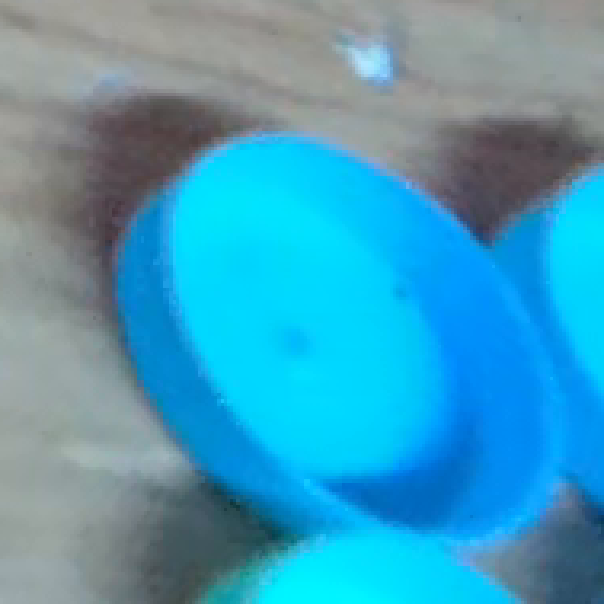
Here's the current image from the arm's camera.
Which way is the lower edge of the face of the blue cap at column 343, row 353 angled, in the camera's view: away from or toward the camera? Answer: Toward the camera.
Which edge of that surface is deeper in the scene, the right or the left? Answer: The right edge.
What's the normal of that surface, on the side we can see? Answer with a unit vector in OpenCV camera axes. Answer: x=0.59, y=-0.28, z=-0.76
